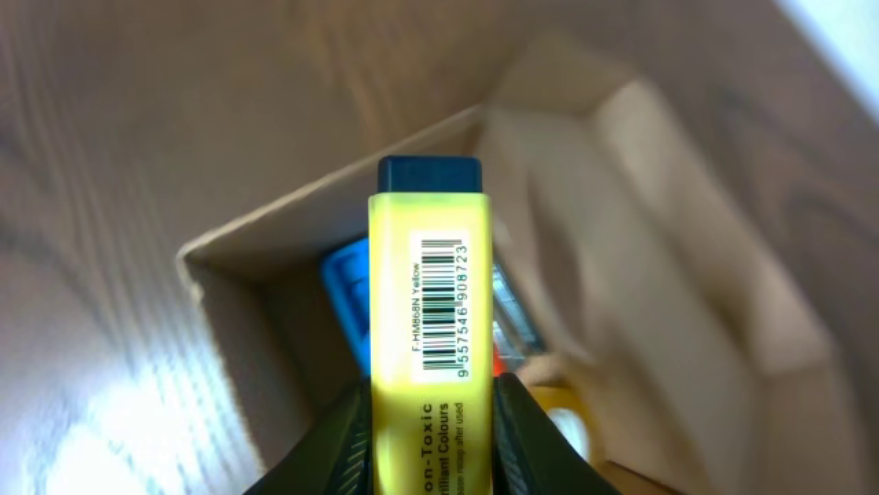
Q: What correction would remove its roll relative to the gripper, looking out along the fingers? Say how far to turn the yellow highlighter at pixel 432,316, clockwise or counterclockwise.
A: 0 degrees
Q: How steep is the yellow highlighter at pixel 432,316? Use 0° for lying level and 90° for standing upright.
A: 10 degrees
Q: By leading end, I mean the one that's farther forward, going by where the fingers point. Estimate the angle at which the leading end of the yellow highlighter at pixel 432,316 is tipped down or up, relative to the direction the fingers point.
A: 62 degrees up
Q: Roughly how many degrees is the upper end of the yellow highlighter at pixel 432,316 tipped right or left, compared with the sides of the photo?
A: 0 degrees
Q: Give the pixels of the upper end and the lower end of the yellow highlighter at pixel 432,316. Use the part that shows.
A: 433,157 and 431,494
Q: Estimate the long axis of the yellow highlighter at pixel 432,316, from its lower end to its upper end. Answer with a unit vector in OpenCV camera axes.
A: (0.01, -1.00, 0.06)
